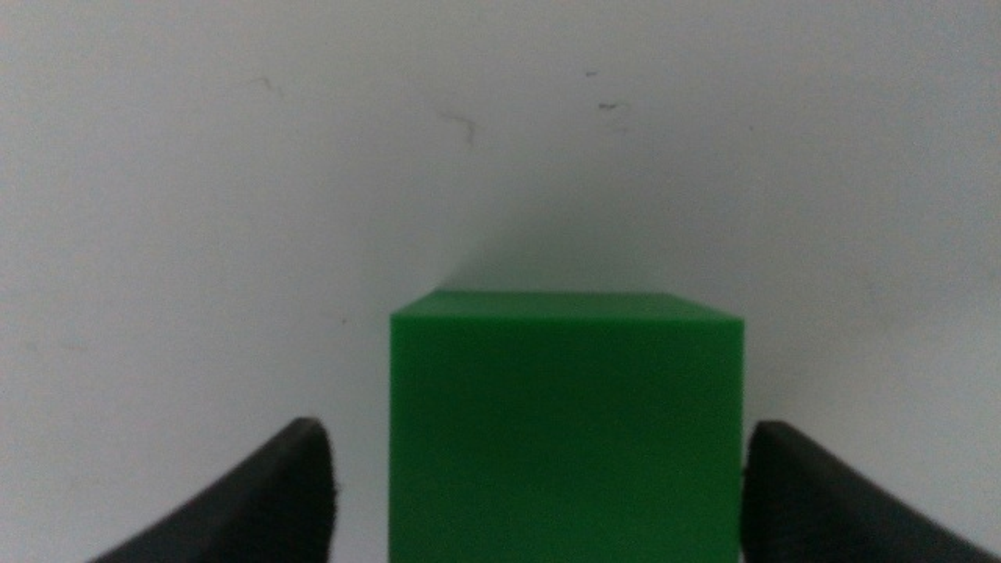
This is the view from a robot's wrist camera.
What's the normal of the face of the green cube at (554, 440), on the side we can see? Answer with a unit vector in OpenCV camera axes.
(0.01, 0.05, -1.00)
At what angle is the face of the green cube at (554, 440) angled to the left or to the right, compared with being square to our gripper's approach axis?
1° right.
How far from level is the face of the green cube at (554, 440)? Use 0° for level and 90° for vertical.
2°.
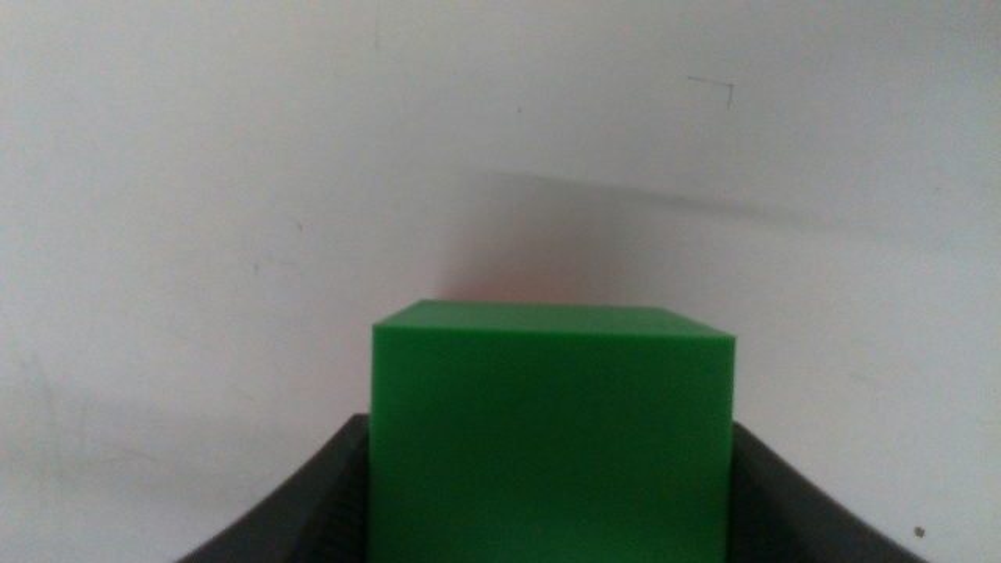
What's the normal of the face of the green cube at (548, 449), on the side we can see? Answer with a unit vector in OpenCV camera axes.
(0.04, -0.09, -1.00)
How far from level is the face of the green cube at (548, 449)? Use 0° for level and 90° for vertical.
10°.
